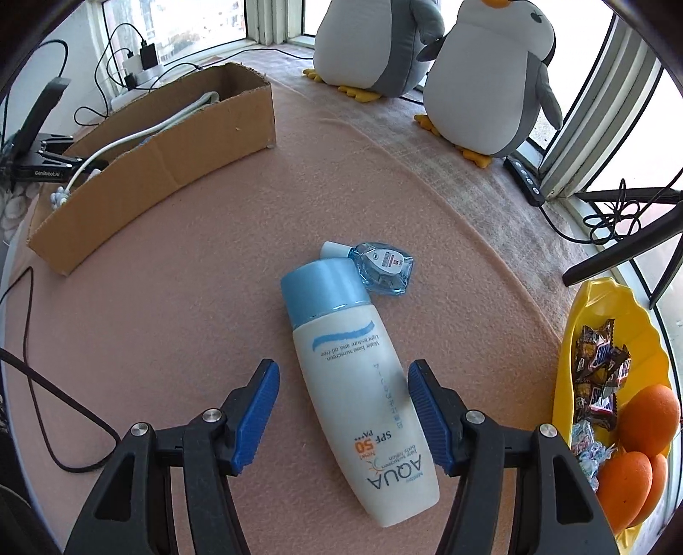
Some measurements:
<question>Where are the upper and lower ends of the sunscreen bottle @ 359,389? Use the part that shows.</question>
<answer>311,254 and 408,519</answer>
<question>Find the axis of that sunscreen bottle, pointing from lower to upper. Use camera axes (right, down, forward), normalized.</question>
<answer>x=-0.33, y=-0.87, z=0.36</answer>
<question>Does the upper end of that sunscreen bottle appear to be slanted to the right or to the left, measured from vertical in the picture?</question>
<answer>To the left</answer>
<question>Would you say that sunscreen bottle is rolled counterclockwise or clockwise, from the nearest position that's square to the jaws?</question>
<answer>Counterclockwise</answer>
